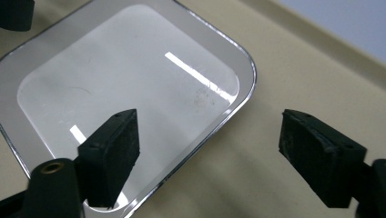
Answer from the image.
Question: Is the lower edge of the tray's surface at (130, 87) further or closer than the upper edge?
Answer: Closer

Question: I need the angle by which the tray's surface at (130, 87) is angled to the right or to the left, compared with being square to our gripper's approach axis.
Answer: 5 degrees to the left

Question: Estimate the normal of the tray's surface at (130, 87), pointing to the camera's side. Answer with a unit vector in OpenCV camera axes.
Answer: [-0.05, -0.37, -0.93]

